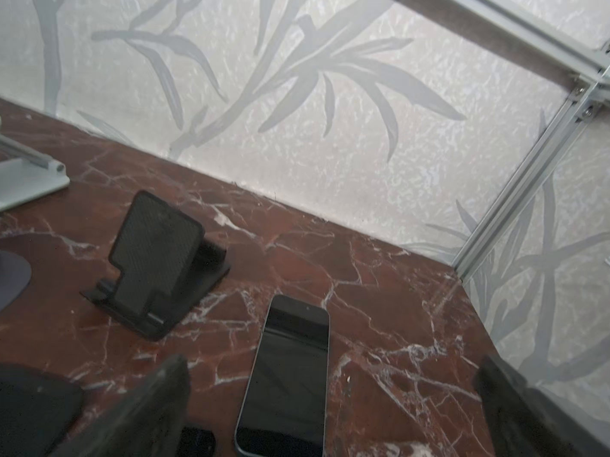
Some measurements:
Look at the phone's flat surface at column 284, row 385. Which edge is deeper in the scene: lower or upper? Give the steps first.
Normal (right, down, forward): [0.33, -0.76, -0.56]
Result: upper
